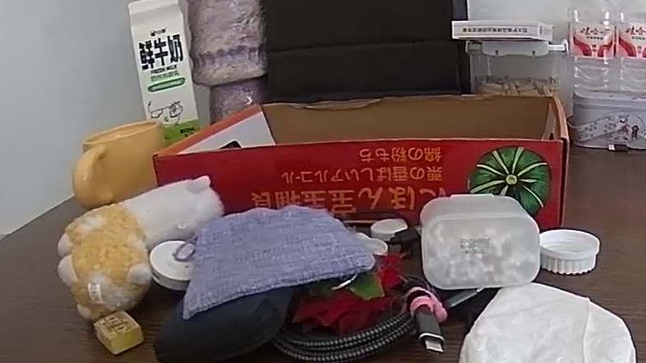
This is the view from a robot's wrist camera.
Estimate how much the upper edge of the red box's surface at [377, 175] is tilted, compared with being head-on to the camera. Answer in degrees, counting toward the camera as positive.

18

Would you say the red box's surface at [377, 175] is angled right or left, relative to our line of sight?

Left.

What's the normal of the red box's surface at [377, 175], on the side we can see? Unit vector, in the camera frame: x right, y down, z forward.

[-0.30, 0.31, -0.90]

